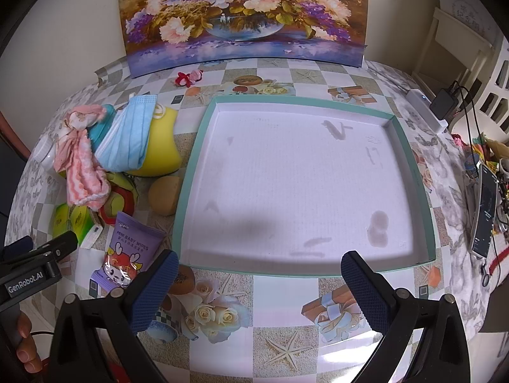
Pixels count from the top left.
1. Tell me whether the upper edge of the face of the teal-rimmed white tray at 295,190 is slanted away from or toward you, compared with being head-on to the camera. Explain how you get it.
Normal (right, down, forward): x=-0.04, y=-0.43, z=-0.90
Result: Away.
